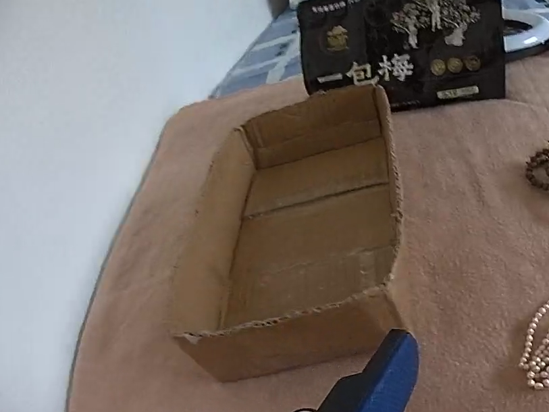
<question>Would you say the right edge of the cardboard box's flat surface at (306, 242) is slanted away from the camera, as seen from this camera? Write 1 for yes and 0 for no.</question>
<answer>0</answer>
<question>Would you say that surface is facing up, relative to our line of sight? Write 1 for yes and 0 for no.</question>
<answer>1</answer>
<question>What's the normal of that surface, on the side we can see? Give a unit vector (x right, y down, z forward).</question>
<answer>[-0.41, -0.73, -0.54]</answer>
